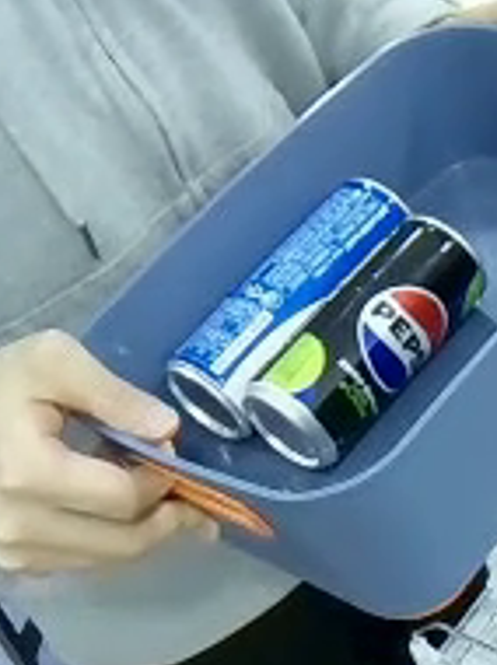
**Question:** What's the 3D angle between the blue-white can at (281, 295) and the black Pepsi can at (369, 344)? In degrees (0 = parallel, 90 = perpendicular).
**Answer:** 3°

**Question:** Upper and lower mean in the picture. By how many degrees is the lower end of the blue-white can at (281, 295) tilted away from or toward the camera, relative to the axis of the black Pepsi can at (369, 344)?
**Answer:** 3° away from the camera

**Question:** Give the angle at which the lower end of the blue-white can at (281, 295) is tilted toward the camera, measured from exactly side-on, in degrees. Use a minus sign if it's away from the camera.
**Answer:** 21

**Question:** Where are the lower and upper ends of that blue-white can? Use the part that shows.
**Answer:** (179, 406) and (387, 188)

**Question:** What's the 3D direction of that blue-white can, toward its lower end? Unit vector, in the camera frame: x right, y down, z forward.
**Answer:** [-0.64, 0.70, -0.32]

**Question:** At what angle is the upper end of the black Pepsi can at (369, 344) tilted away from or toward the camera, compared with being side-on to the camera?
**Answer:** 25° away from the camera

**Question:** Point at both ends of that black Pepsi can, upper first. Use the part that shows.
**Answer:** (468, 244) and (274, 446)

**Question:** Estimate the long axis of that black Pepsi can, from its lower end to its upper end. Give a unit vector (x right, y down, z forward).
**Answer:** [0.65, -0.67, 0.36]

